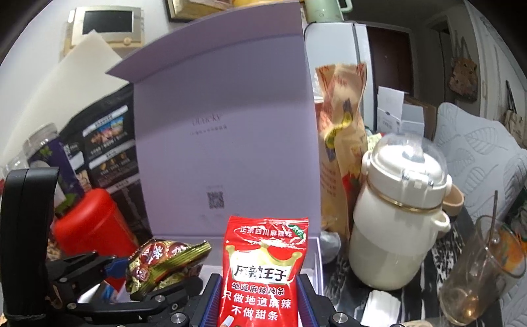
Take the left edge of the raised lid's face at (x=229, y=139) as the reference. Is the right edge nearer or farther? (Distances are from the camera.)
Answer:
Nearer
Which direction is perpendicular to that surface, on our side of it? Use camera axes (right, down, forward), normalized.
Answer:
(-0.20, 0.06, -0.98)
